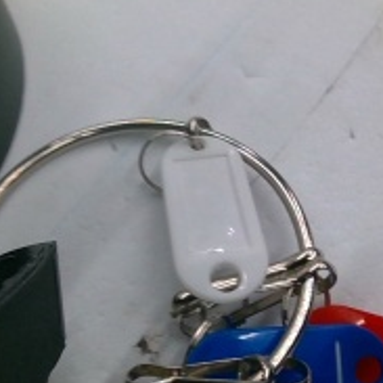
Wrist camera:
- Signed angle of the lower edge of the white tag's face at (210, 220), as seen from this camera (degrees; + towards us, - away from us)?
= 32
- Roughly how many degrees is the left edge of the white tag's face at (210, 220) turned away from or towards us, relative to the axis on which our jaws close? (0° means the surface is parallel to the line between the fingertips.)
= 0 degrees
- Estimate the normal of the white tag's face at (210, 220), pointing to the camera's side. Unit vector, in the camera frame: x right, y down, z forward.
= x=-0.02, y=-0.59, z=-0.81
